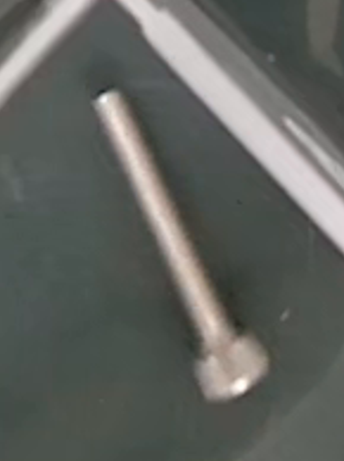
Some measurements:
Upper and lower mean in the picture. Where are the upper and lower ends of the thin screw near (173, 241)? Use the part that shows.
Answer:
(104, 91) and (242, 394)
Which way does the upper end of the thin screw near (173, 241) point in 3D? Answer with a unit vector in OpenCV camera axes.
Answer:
(-0.44, -0.89, -0.06)
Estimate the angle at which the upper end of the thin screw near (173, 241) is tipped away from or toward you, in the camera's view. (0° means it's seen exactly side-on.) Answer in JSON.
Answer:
{"direction": "toward", "degrees": 4}
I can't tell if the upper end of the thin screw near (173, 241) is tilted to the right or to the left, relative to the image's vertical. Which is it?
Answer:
left
